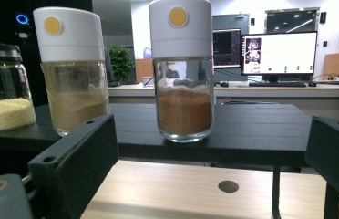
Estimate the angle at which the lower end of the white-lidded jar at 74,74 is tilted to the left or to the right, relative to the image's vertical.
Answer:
6 degrees to the right
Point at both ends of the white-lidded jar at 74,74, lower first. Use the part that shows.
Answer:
80,133 and 68,7
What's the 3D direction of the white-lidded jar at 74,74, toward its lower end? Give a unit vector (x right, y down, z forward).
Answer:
x=-0.01, y=0.97, z=0.25
